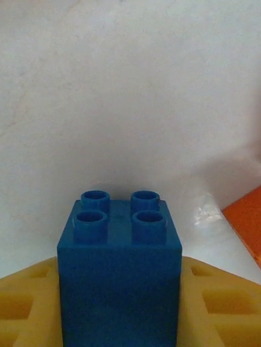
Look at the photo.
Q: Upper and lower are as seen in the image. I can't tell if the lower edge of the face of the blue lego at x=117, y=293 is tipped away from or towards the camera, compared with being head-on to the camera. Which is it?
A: away from the camera
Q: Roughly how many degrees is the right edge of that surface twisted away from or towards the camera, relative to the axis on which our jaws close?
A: towards the camera by 1 deg
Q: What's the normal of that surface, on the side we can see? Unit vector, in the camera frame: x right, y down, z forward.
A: x=0.03, y=0.19, z=-0.98
